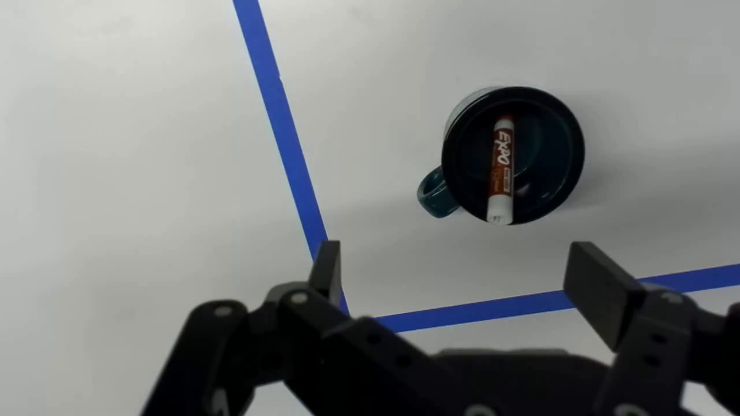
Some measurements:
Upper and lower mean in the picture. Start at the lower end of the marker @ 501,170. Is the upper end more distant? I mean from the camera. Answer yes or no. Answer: Yes
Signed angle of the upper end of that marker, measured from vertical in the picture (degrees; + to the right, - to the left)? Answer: 3
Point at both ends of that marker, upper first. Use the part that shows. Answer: 504,115 and 499,224
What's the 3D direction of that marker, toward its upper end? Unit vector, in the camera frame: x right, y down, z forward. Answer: [0.18, -0.87, 0.46]
